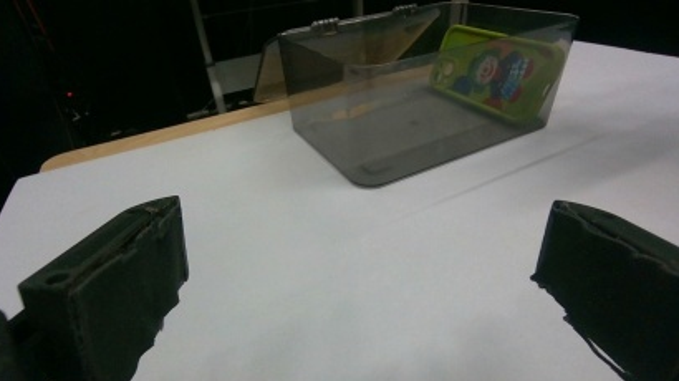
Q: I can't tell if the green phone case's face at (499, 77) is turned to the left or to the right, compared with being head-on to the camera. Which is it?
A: Right.
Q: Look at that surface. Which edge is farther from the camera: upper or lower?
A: Lower.
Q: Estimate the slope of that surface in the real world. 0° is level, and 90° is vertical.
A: 89°.
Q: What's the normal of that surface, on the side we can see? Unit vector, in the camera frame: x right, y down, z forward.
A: [0.47, 0.46, -0.75]
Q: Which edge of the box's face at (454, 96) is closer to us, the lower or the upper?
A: Upper.
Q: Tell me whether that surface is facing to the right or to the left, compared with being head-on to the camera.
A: Right.
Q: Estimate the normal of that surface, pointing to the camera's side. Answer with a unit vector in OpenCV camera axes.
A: [0.46, 0.47, -0.75]
